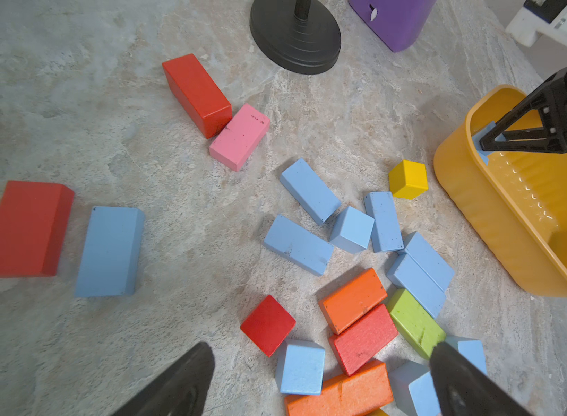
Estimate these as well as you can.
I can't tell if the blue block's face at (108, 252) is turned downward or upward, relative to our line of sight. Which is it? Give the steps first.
Normal (right, down, forward): x=0.13, y=-0.31, z=-0.94
Result: Up.
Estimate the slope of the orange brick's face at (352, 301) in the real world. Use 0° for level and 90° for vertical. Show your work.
Normal (right, down, forward): x=0.14, y=-0.32, z=-0.94
Up: x=0.15, y=-0.31, z=-0.94
Result: 1 deg.
